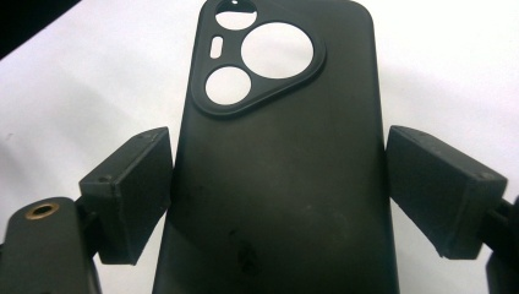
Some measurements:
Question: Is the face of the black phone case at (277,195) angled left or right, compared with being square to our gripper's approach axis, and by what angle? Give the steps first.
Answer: Normal (right, down, forward): [-0.03, -0.26, -0.96]
Fingers: [-0.01, -0.31, 0.95]
Result: Left by 3°

